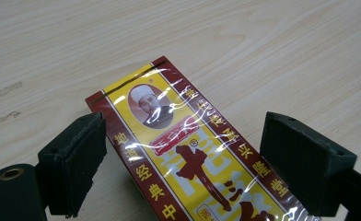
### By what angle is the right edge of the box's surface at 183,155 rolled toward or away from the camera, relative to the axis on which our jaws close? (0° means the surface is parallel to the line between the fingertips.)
toward by 2 deg

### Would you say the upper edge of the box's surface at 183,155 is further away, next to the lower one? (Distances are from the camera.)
yes

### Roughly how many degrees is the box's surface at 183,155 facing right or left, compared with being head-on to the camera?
right by 3 deg

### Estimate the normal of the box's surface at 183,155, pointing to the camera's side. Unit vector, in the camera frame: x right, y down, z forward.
x=0.04, y=-0.44, z=-0.90

